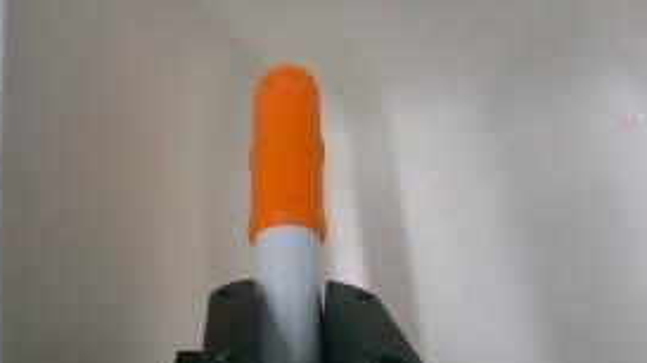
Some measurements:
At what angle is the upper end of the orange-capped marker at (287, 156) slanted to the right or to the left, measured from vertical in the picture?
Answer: Left by 1°
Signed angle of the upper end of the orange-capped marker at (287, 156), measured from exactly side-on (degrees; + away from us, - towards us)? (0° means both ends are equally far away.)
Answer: 35
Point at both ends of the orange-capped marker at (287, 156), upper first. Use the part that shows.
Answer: (286, 65) and (288, 241)
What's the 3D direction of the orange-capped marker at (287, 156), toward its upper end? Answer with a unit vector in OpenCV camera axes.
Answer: (-0.05, -0.86, 0.51)
